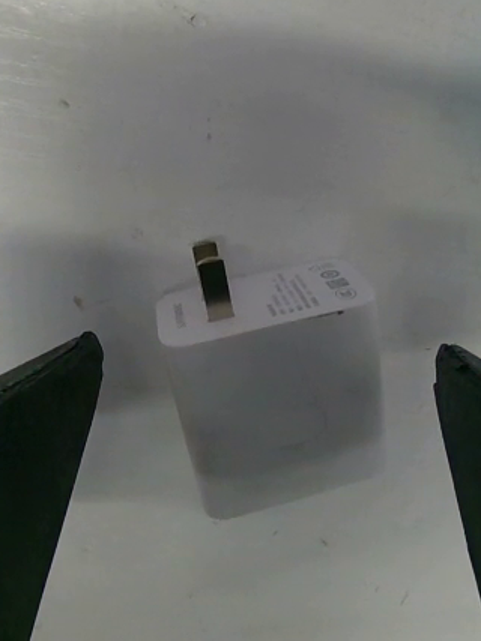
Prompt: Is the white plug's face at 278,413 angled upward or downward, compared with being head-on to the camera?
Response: down

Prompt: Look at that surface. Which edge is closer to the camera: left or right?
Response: left

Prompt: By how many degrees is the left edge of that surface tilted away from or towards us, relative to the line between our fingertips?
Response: 14° towards

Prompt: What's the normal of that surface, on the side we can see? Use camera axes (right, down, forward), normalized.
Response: (0.15, 0.42, -0.89)

